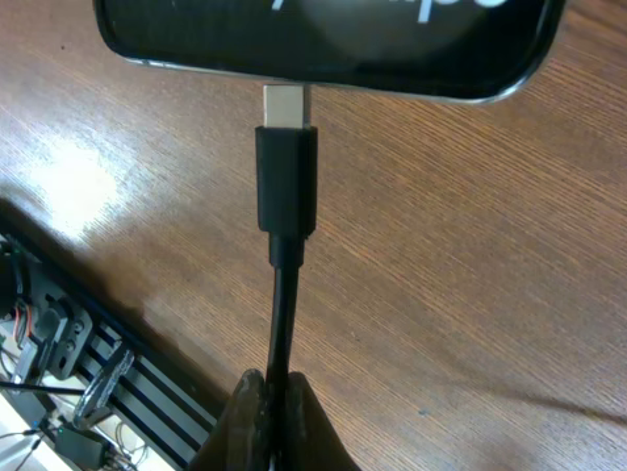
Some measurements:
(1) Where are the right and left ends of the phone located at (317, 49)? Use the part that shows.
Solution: (547, 65) and (98, 35)
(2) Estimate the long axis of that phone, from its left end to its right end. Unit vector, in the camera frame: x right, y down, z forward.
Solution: x=0.95, y=0.20, z=-0.24
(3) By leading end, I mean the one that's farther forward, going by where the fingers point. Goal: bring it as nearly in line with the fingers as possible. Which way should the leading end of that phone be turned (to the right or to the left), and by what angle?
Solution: turn it 69 deg right
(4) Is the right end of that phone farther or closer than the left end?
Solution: closer
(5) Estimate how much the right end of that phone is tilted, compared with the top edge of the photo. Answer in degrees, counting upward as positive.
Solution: -4
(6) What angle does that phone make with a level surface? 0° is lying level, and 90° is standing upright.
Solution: 2 deg
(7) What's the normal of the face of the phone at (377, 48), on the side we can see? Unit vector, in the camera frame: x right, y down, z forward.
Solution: x=-0.30, y=0.33, z=-0.90
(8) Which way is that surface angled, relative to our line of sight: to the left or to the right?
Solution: left
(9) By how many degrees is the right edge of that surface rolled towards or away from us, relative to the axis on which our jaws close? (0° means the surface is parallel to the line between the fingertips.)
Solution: 21 deg towards
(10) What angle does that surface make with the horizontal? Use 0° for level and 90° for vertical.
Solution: 17 deg
